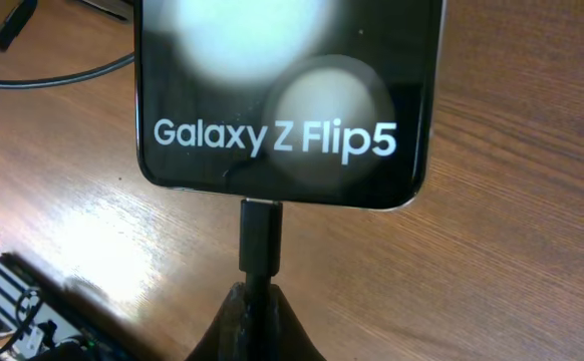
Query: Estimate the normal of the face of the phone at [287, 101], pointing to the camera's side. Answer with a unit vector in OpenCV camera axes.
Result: (-0.23, 0.12, -0.97)
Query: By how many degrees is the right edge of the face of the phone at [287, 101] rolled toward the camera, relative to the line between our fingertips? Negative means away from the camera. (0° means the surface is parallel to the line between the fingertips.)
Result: 19
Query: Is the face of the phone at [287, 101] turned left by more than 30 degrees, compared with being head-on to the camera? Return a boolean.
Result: false
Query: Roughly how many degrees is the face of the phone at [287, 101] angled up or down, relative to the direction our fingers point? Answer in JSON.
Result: {"direction": "up", "degrees": 17}
